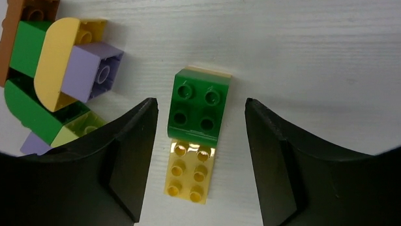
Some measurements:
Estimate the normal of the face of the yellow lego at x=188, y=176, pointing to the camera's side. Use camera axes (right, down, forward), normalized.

(-0.18, 0.36, -0.92)

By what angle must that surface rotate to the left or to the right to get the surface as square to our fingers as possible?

turn it 12 degrees to the right

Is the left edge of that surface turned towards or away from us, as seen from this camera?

away from us

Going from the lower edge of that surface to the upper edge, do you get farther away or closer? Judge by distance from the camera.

closer

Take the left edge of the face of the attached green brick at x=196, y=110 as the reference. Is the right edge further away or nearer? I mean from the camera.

nearer

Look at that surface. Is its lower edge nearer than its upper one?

no

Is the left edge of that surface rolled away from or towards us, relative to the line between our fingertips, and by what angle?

8 degrees away from us

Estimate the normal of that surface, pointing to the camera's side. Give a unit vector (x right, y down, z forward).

(-0.15, 0.33, -0.93)

